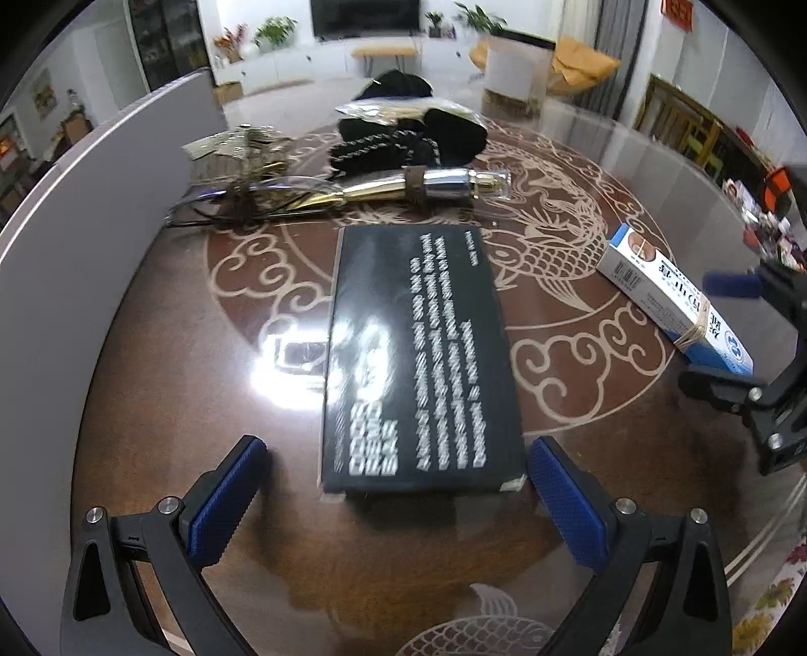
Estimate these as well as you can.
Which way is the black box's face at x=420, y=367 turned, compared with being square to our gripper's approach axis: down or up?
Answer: up
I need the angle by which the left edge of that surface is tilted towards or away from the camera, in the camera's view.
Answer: 5° towards the camera
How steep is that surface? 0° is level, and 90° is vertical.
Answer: 2°
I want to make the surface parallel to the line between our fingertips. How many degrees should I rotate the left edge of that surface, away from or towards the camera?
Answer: 0°
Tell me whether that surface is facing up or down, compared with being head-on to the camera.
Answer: up
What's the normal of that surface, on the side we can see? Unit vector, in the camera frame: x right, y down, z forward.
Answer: [0.03, -0.52, -0.85]
